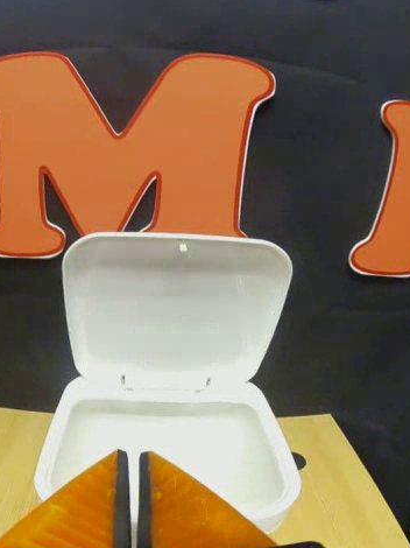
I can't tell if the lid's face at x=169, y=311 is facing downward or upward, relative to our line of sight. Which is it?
downward

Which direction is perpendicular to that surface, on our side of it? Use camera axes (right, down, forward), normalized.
x=0.13, y=0.39, z=-0.91

